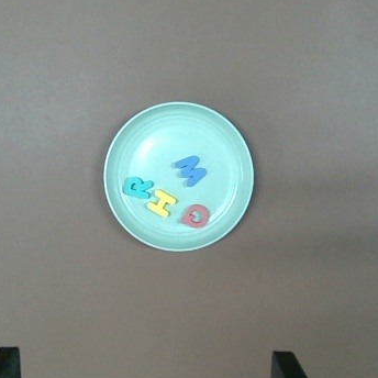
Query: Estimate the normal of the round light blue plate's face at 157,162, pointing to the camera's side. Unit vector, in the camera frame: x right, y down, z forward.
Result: [0.03, 0.10, -0.99]
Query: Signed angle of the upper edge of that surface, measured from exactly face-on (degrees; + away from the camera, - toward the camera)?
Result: -2
